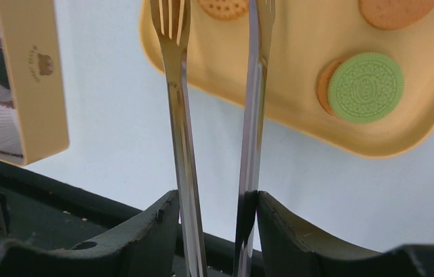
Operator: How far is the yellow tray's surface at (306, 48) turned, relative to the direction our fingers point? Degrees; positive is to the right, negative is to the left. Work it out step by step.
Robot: Normal (right, down, forward): [-0.32, 0.26, -0.91]
Fingers: [0.01, -0.71, 0.70]
Result: -20
